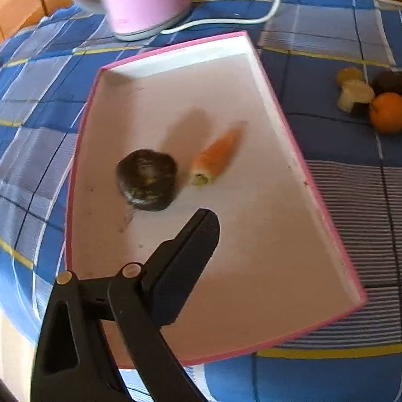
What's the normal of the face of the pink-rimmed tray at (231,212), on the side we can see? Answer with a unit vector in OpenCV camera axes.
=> [-0.27, -0.45, -0.85]
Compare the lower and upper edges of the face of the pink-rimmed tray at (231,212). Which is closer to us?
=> Lower
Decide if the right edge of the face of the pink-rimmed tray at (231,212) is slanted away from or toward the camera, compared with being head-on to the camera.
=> Toward
